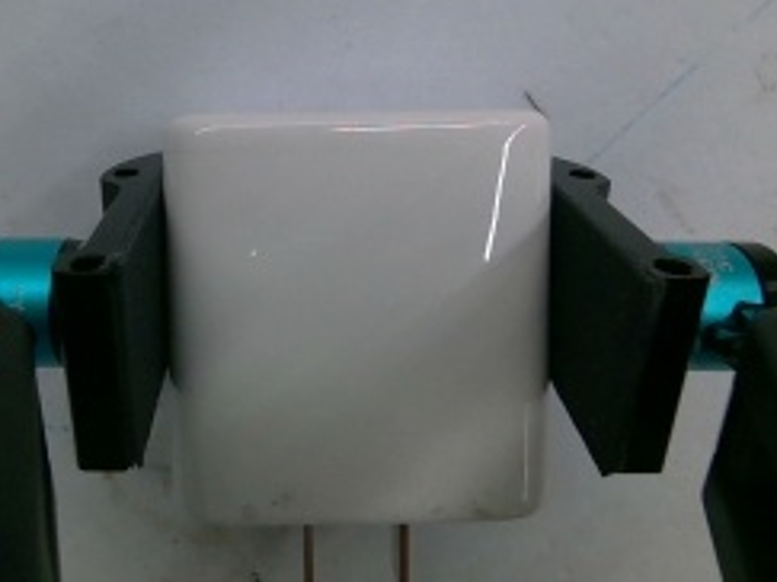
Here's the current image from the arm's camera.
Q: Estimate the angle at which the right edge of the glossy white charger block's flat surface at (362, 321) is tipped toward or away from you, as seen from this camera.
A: away by 5°
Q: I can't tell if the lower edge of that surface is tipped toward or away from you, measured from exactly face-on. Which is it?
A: away
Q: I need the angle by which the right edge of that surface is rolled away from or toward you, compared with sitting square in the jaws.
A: toward by 1°
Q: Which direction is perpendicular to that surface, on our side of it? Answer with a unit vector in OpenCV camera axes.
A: [0.13, 0.21, -0.97]
